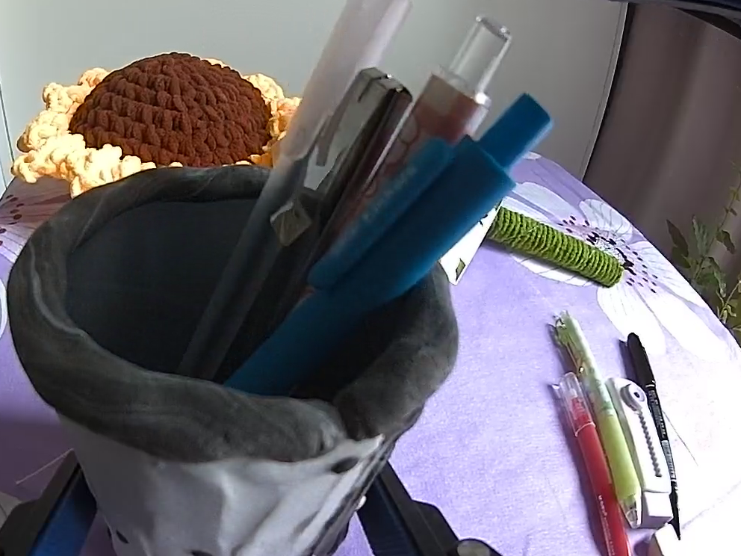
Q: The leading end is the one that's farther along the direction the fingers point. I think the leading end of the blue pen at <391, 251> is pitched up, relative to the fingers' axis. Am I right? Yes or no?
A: No
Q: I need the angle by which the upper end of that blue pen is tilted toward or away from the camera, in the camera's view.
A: 20 degrees toward the camera
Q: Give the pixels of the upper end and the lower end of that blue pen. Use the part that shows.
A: <534, 100> and <239, 399>
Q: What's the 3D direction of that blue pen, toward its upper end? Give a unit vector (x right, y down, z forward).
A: [0.67, -0.66, -0.34]
